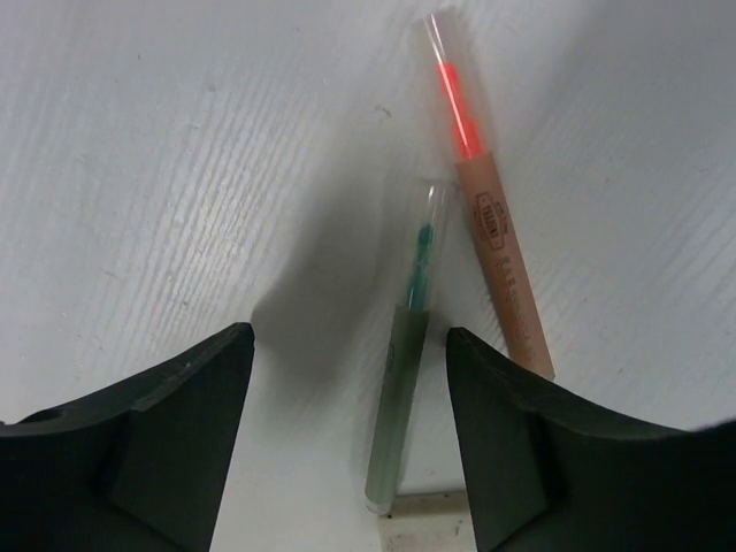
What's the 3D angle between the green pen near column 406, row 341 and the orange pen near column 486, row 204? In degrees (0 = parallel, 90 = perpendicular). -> 28°
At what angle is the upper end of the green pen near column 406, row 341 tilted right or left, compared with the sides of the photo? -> 10° right
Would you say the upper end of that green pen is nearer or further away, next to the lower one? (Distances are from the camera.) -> nearer
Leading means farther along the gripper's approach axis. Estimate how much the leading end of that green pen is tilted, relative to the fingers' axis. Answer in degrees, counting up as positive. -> 54
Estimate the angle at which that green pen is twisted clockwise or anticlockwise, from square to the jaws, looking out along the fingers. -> 9° clockwise
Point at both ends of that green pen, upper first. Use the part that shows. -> column 433, row 180 and column 376, row 514
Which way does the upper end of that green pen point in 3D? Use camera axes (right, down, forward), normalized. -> (0.14, -0.96, -0.24)
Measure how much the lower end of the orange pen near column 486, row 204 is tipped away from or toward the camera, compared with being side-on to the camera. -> 11° away from the camera
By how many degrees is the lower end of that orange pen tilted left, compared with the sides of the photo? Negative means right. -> -16
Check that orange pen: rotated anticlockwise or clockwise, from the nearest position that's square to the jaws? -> anticlockwise
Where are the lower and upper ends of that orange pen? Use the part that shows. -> column 537, row 381 and column 430, row 15
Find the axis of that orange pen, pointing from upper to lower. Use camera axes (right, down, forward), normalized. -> (0.34, 0.91, 0.23)
